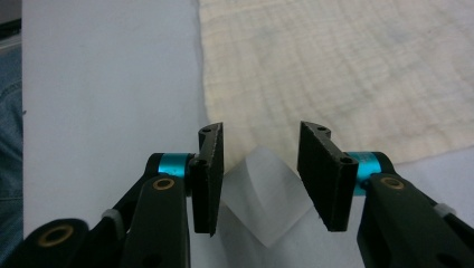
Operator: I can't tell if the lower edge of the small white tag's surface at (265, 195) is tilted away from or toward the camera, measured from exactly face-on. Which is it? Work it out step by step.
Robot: Normal (right, down, forward): x=-0.09, y=-0.43, z=-0.90
Result: toward
